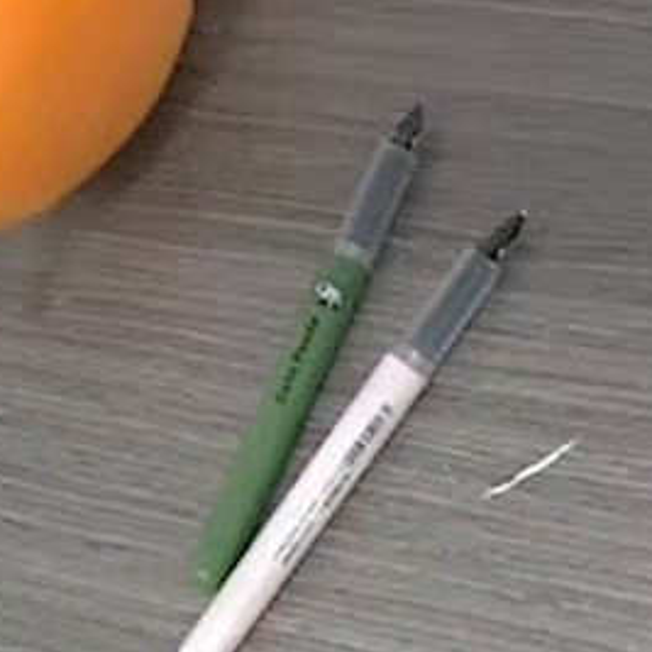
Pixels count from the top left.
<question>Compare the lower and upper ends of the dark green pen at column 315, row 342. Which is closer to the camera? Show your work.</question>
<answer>Ends: upper column 419, row 107; lower column 205, row 591
Axis, lower to upper (right, down, forward): x=0.39, y=-0.90, z=0.21
Result: the lower end</answer>
